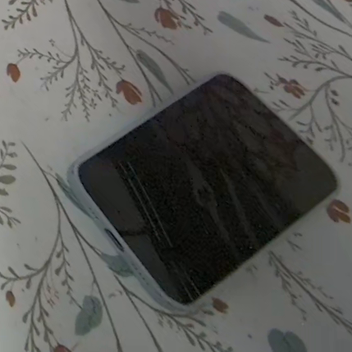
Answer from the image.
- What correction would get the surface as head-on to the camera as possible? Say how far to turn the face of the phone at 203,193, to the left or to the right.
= Turn it left by 37 deg.
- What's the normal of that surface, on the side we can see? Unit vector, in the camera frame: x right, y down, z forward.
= (0.55, -0.32, -0.77)
